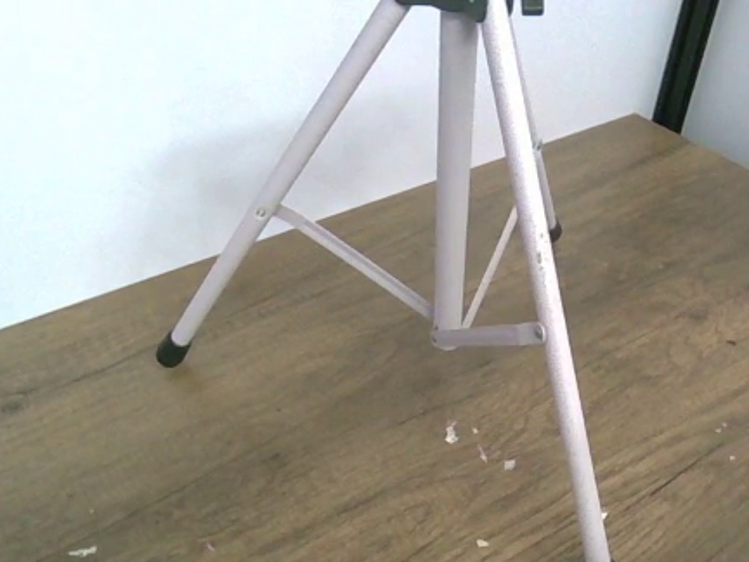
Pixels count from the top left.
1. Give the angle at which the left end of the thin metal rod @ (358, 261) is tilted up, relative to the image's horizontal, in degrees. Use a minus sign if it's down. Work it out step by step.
Ends: left (279, 206); right (433, 313)
Result: 35
